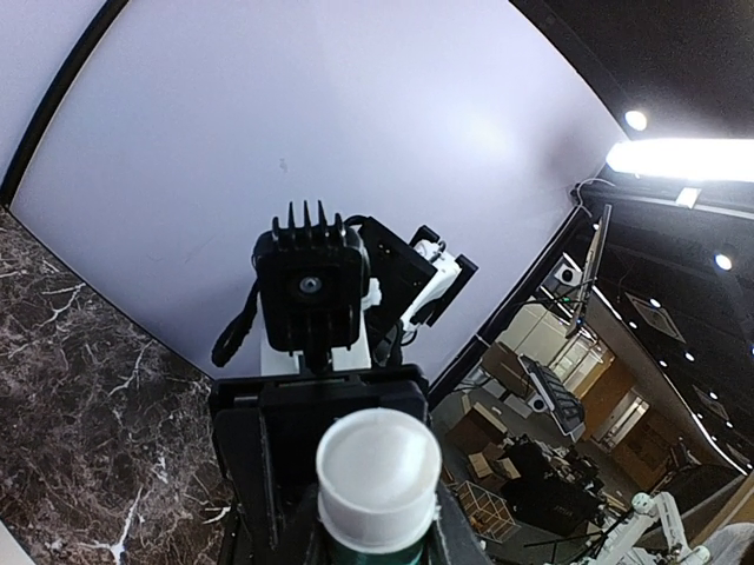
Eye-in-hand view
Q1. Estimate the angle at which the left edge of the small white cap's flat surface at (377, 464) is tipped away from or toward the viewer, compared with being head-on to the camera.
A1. toward by 1°

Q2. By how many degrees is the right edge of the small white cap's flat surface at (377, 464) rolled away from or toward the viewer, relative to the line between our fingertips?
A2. away by 1°

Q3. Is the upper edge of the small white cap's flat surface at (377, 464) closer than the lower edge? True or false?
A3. false

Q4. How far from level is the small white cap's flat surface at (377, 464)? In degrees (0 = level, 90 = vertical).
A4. 54°

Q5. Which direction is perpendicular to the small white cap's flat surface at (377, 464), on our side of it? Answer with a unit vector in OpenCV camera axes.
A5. x=0.02, y=-0.63, z=-0.78

